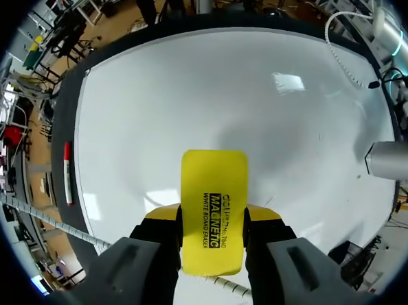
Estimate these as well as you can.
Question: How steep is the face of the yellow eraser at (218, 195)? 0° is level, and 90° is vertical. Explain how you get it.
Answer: Normal (right, down, forward): (0.02, -0.24, -0.97)
Up: (-0.09, -0.06, -0.99)
Result: 12°

